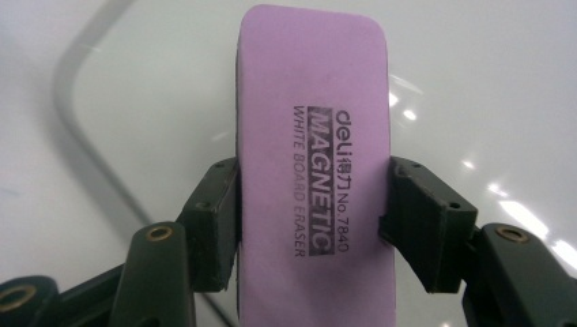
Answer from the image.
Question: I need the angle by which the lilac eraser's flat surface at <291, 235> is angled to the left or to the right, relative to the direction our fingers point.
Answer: right by 10°

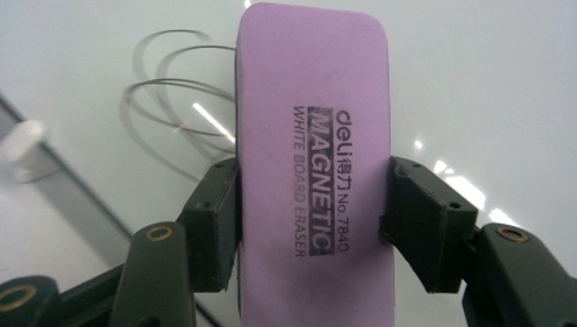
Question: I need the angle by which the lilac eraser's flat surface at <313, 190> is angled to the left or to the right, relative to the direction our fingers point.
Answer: right by 7°

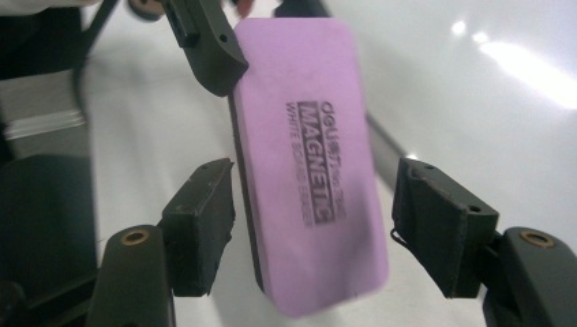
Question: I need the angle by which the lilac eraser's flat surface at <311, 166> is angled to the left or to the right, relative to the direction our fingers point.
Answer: right by 18°

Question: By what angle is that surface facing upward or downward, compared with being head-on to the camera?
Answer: up by 5°

